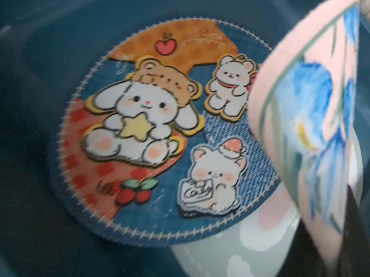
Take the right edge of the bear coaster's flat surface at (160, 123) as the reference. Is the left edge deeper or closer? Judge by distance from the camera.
deeper
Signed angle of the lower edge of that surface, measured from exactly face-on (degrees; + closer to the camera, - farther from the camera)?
7
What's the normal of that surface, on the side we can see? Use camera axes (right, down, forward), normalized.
(-0.20, -0.07, -0.98)
